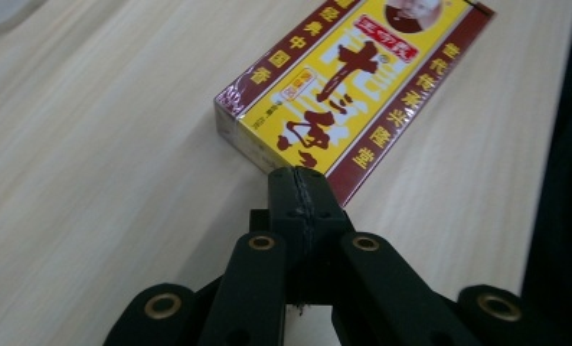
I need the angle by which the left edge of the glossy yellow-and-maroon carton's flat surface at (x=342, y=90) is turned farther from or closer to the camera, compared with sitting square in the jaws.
Closer to the camera by 4 deg.
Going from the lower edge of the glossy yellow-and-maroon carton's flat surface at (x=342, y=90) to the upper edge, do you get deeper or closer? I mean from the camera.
Deeper.
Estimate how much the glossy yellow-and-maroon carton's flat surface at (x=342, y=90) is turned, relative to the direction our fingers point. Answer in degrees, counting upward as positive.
32
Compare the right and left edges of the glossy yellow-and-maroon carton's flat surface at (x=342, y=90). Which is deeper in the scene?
The right edge.
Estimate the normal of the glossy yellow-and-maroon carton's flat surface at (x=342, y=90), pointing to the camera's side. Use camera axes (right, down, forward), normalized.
(0.13, -0.24, -0.96)
